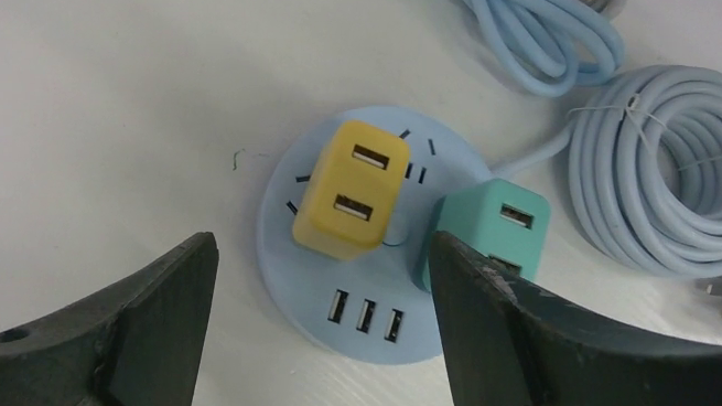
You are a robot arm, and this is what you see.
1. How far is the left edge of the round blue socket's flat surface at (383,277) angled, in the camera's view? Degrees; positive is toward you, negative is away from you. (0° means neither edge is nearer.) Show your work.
Normal (right, down, forward): (0.21, -0.17, -0.96)
Result: 15
